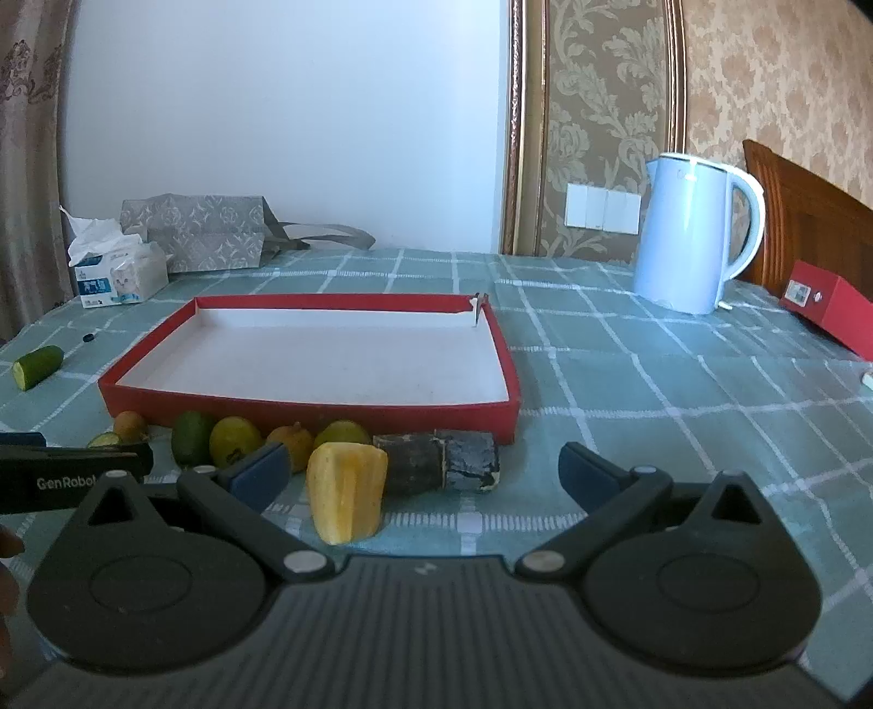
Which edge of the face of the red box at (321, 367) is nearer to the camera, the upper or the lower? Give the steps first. Normal (right, down, forward): [0.04, -0.87, -0.48]
Result: lower
